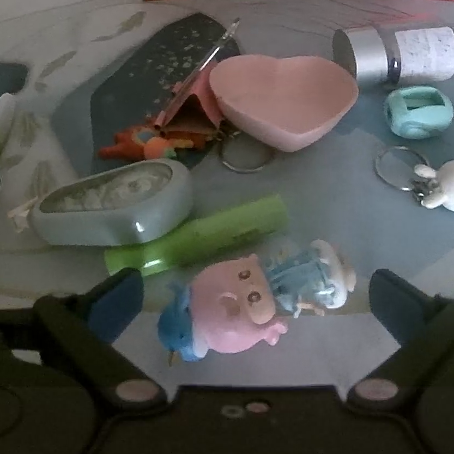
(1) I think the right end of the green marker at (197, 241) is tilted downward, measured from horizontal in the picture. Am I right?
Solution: nope
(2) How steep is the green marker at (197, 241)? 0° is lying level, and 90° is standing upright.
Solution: 1 degree
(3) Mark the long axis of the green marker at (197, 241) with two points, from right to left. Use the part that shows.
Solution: (286, 209) and (108, 271)
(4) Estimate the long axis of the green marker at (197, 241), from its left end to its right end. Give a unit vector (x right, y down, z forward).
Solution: x=0.94, y=-0.34, z=0.07
